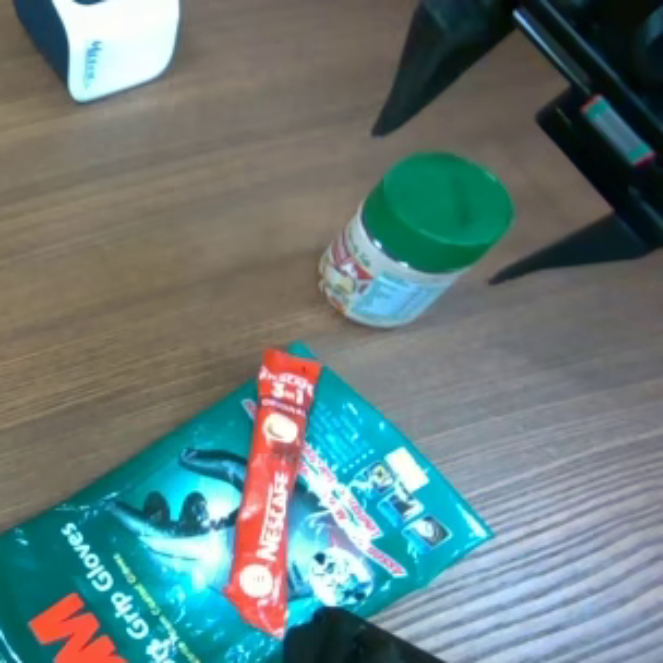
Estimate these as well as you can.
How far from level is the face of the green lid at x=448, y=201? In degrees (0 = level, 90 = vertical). 5°
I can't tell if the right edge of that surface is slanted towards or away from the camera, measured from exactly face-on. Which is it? away
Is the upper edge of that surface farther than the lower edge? yes
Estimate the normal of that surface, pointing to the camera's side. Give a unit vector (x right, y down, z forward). (0.36, -0.47, -0.81)
